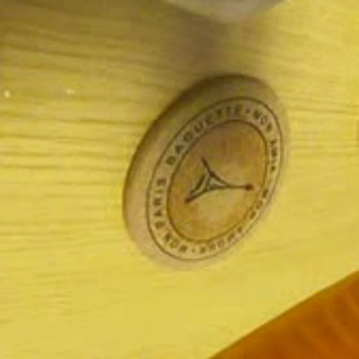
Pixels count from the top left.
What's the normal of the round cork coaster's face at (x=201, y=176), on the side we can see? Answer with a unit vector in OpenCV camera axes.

[0.68, 0.35, -0.64]

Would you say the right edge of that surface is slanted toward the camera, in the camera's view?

No.

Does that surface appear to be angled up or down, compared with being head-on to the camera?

Down.

